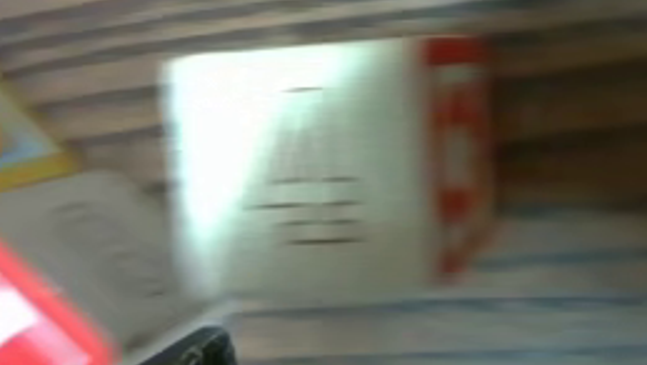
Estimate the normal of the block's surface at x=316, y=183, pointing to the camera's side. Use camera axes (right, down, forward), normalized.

(-0.35, 0.17, -0.92)

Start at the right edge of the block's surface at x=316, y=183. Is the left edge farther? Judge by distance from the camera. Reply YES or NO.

YES

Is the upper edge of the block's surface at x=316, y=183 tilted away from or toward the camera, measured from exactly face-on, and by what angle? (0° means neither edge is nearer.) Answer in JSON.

{"direction": "toward", "degrees": 11}

